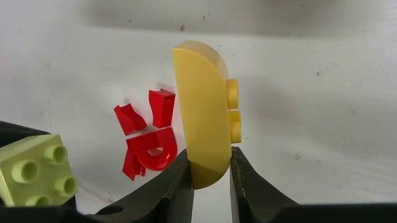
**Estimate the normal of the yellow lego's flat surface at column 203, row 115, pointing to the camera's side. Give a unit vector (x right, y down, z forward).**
(-0.13, 0.34, -0.93)

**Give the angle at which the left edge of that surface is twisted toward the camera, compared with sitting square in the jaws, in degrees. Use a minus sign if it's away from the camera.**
-3

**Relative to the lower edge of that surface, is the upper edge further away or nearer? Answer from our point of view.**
nearer

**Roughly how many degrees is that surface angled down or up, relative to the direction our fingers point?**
up by 29°

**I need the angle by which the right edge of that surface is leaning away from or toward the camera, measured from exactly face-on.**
toward by 7°

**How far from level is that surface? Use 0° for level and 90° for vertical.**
33°

